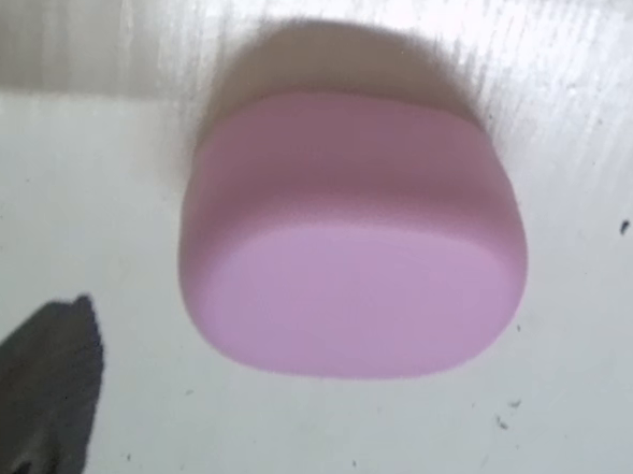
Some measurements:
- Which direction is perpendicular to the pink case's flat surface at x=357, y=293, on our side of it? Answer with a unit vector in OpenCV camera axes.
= x=0.02, y=0.69, z=-0.72
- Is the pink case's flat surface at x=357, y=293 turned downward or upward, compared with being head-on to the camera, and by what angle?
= 48° downward.
